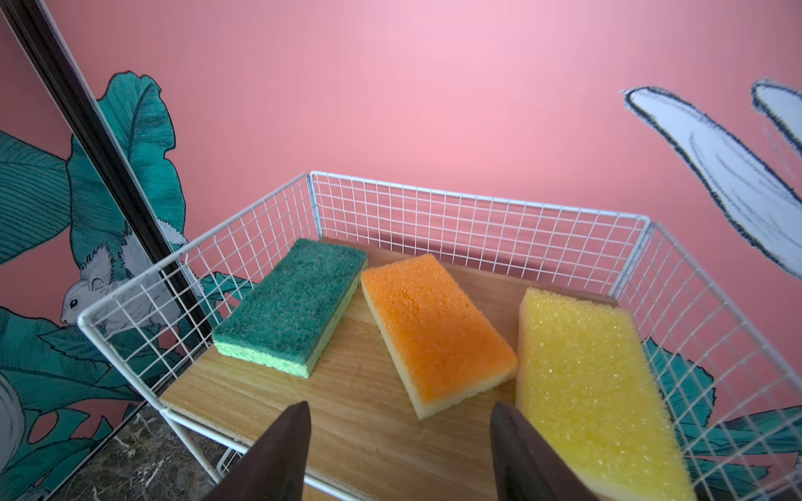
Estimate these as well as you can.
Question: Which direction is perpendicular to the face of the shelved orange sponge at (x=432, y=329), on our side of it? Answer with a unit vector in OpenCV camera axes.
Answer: x=0.01, y=-0.82, z=-0.57

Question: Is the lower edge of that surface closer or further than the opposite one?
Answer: Closer.

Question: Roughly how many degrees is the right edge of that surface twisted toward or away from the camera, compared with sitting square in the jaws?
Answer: 0°.

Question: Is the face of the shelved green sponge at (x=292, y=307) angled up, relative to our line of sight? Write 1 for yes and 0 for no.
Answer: 1

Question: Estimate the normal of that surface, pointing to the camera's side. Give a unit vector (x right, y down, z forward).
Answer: x=0.02, y=-0.82, z=-0.57

